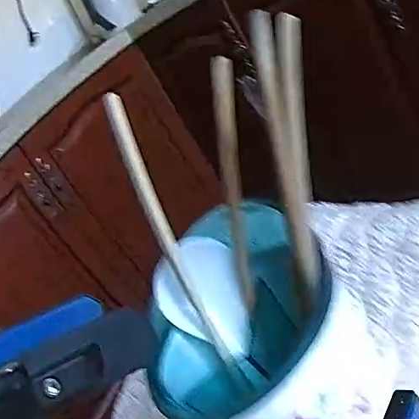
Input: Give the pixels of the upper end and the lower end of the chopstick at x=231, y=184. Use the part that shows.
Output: x=222, y=54 and x=250, y=313
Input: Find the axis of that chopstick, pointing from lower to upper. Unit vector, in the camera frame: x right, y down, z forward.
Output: [-0.15, -0.98, -0.09]
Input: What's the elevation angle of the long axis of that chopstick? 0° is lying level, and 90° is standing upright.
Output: 56°
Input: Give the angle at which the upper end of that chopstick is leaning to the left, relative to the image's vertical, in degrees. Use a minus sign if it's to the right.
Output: 6
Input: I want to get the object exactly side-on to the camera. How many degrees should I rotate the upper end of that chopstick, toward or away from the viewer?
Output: turn it 3° away from the viewer
